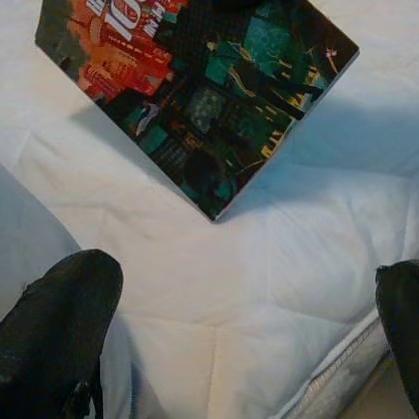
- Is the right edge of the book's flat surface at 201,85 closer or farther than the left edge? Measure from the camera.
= closer
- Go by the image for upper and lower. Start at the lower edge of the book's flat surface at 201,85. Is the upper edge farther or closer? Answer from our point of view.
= closer
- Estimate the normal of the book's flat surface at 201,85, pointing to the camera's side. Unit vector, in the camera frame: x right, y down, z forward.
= [-0.52, 0.38, -0.77]
